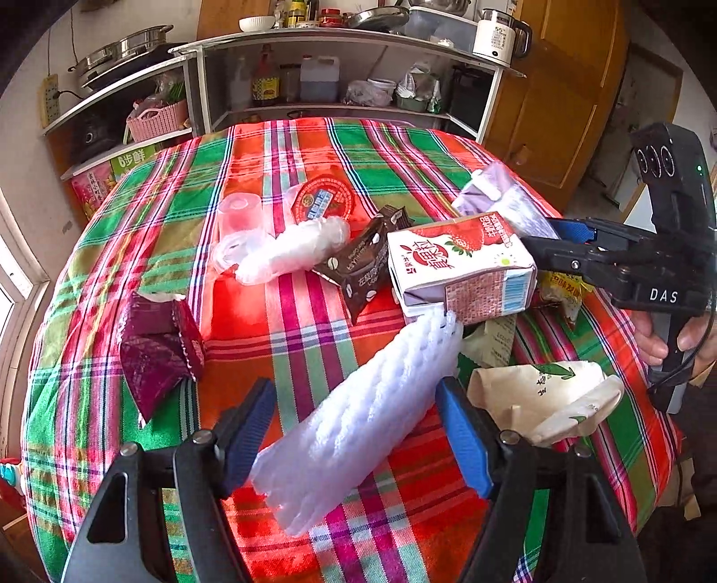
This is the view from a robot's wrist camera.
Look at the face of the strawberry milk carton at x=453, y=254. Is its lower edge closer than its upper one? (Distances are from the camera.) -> Yep
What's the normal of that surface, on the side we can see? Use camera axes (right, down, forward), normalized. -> x=-0.23, y=-0.67, z=-0.70
